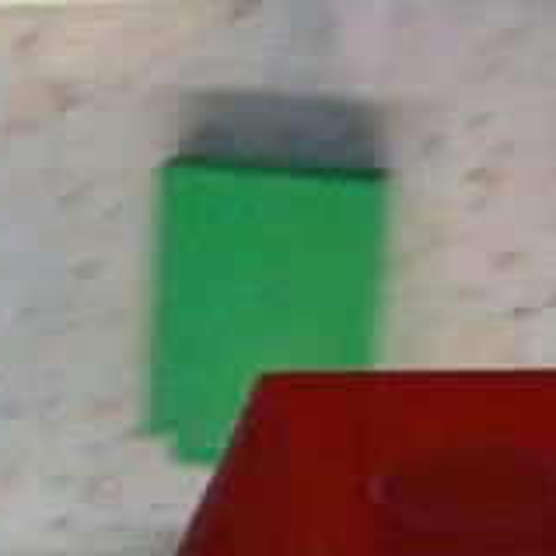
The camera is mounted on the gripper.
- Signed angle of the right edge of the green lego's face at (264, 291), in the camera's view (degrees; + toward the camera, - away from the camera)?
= 4
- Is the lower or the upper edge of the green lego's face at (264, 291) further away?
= Lower
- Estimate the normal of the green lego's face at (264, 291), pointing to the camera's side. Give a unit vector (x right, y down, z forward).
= [-0.05, 0.17, -0.98]
